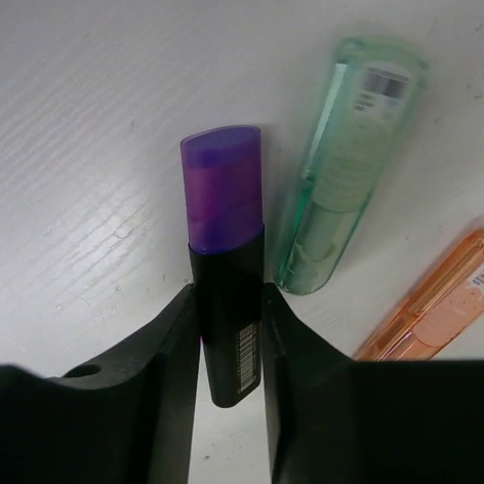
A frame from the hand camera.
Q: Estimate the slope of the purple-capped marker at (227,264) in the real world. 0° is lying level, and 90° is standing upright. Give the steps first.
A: Ends: upper (220,127); lower (234,406)
Axis, lower to upper (right, down, forward): x=-0.02, y=-0.86, z=-0.50
Up: x=0.09, y=0.49, z=-0.87
Result: 1 degree.
